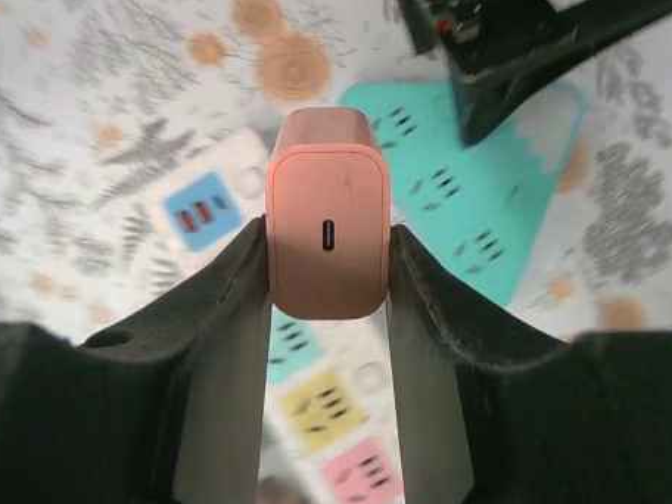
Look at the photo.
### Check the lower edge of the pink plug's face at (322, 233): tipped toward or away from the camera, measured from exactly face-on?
away from the camera

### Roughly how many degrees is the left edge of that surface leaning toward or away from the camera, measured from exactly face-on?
0°

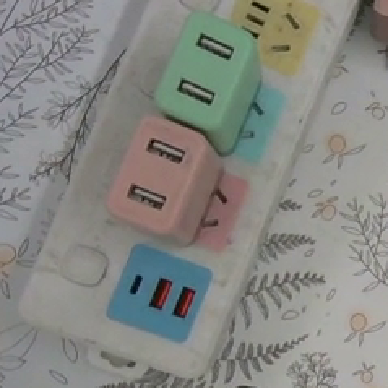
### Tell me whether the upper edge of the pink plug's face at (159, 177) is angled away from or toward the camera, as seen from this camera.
away from the camera

